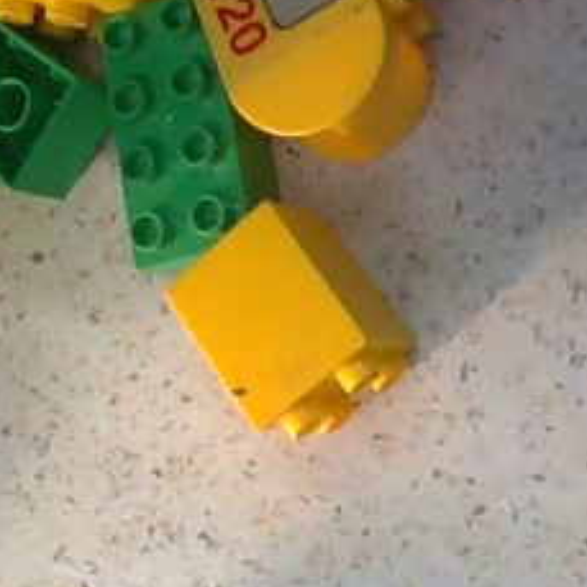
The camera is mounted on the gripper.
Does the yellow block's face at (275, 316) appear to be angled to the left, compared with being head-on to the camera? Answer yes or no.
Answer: Yes.
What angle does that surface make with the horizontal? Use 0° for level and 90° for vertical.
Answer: 0°.
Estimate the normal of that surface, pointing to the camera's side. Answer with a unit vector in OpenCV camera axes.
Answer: [-0.43, -0.06, -0.90]
